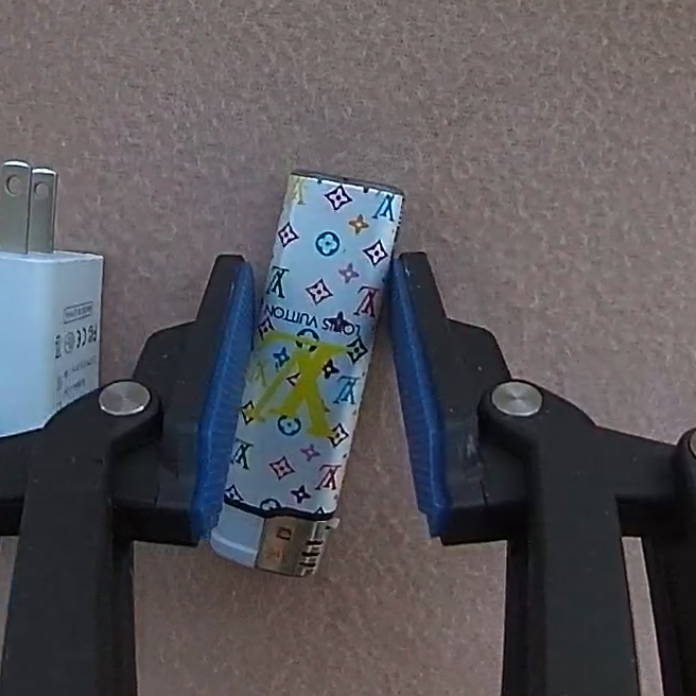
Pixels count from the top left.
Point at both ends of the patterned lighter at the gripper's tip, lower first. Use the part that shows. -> <267, 570> and <348, 179>
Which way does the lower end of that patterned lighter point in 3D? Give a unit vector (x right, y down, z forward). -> (-0.19, 0.97, 0.14)
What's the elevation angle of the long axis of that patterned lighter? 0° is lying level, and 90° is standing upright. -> 1 degree
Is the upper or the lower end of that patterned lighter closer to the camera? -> upper
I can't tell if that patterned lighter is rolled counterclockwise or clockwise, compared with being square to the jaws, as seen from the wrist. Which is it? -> clockwise
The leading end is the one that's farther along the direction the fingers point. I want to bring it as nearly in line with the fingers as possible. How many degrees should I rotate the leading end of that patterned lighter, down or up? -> turn it 63 degrees down
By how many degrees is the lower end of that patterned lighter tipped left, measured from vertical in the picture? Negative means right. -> 12
